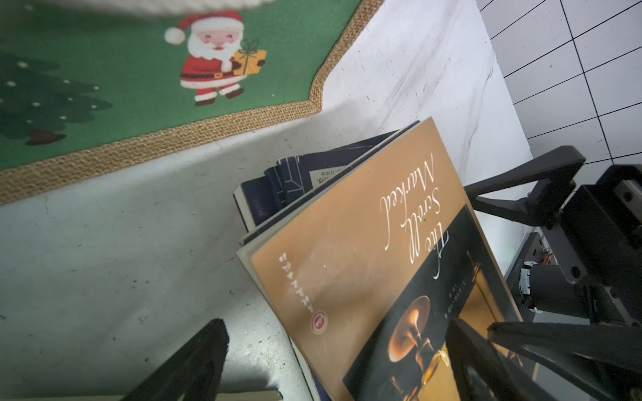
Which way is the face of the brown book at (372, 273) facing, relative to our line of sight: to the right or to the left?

right

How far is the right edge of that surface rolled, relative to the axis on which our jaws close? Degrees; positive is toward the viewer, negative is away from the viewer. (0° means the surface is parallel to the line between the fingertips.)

-34

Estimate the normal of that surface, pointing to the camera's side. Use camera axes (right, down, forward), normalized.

[0.52, -0.13, -0.84]

